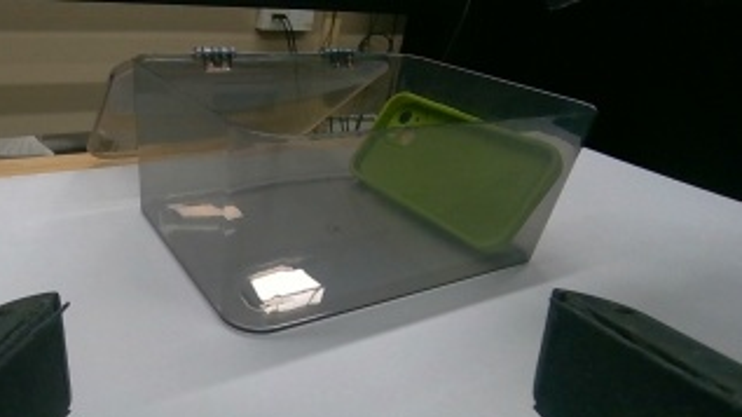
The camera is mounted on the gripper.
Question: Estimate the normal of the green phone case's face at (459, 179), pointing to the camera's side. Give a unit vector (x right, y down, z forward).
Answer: x=0.62, y=0.42, z=-0.66

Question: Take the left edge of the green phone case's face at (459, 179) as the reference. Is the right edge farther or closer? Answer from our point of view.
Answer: Farther

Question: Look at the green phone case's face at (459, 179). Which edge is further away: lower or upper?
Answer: The lower edge

